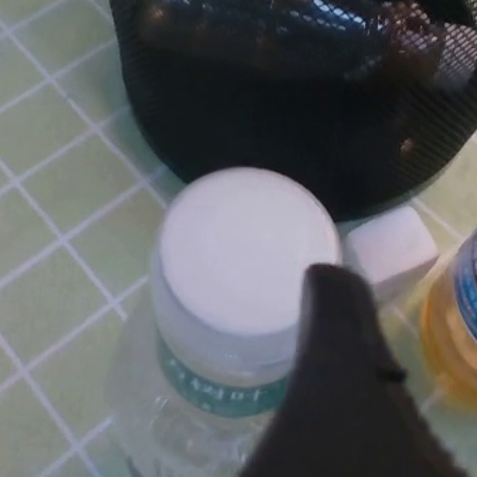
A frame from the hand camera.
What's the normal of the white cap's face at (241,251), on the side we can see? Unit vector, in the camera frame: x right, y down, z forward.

(0.04, -0.40, -0.91)

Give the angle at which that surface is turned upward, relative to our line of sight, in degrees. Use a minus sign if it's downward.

23

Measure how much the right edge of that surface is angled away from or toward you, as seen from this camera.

3° away

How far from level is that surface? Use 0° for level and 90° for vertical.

1°

